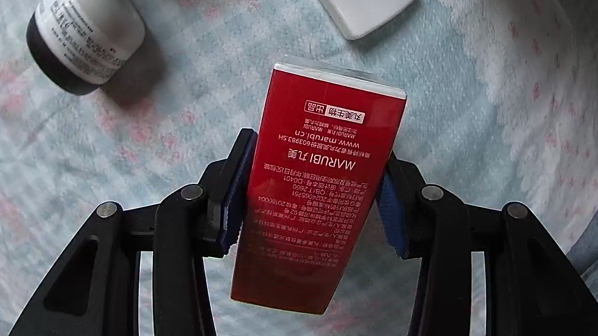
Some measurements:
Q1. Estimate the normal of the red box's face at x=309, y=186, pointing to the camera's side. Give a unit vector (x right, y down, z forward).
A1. x=-0.04, y=0.40, z=-0.91

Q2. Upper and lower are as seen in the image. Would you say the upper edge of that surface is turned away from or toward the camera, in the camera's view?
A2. Toward.

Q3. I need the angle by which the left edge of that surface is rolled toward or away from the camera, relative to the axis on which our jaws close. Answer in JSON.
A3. {"direction": "none", "degrees": 0}

